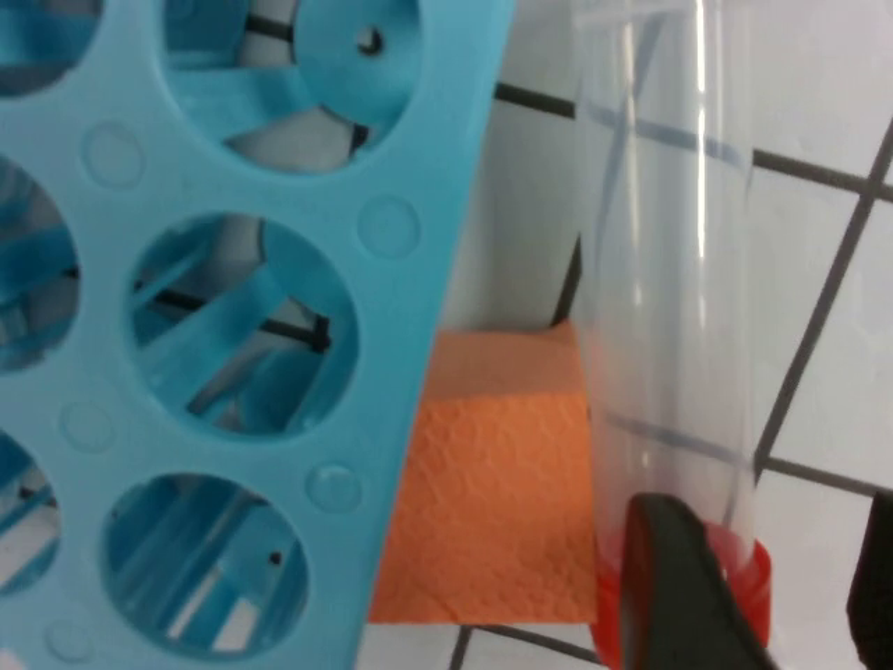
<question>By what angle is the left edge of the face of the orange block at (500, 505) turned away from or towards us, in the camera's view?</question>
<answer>Away by 1°.</answer>
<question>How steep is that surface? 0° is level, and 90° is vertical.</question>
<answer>7°.</answer>
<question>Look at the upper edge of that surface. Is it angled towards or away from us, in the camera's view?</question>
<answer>Towards.</answer>
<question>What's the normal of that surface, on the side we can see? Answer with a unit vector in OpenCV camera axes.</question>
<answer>x=-0.07, y=0.17, z=-0.98</answer>
